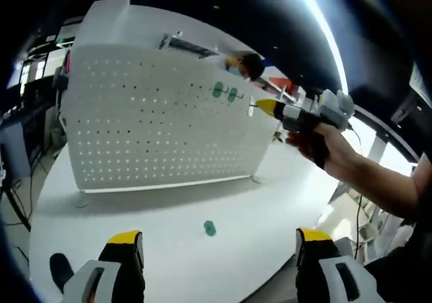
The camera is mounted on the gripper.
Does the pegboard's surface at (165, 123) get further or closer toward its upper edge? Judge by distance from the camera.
closer
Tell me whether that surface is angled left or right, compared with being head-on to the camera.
right
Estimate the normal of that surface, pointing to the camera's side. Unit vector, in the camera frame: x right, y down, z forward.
x=0.52, y=0.48, z=-0.71
